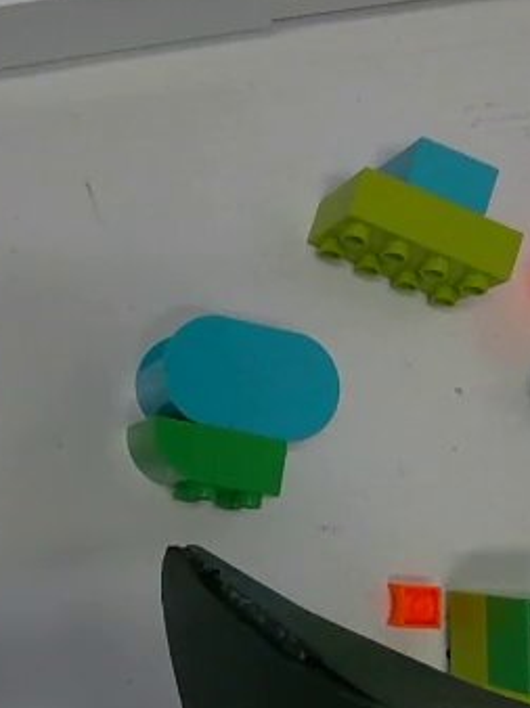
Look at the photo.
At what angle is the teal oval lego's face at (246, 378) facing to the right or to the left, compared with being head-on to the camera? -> to the right by 24°
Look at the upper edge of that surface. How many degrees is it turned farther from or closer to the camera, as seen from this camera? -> farther from the camera by 11°
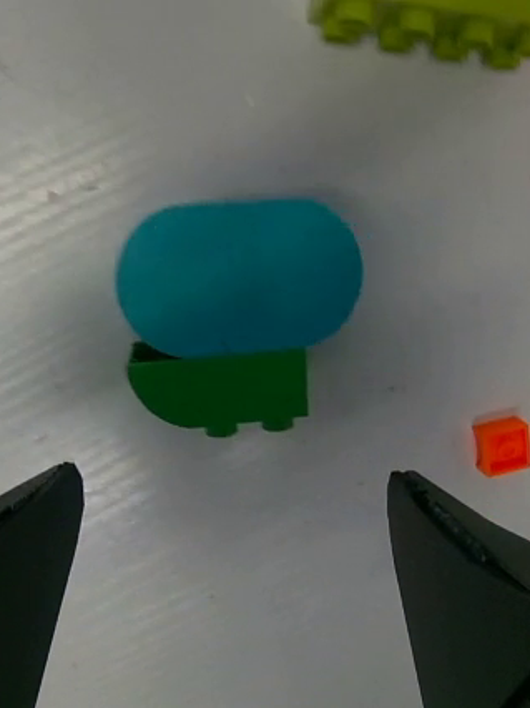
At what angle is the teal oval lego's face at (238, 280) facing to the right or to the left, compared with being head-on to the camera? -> to the right by 5°
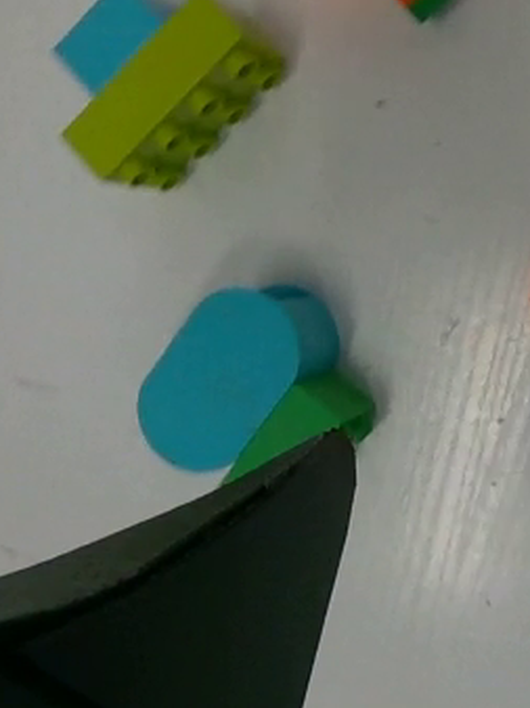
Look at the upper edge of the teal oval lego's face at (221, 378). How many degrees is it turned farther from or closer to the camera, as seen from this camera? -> closer to the camera by 9°
